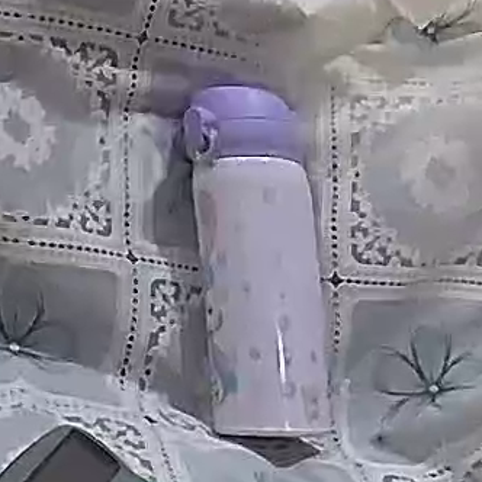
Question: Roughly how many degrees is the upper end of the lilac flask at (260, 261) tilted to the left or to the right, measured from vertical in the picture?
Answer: 6 deg left

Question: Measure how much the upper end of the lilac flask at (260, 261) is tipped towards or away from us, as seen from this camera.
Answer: 8 deg away

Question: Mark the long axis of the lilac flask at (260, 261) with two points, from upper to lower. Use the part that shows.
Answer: (236, 84) and (274, 441)

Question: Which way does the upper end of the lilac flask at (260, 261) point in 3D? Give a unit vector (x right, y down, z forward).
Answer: x=-0.06, y=-0.99, z=0.15

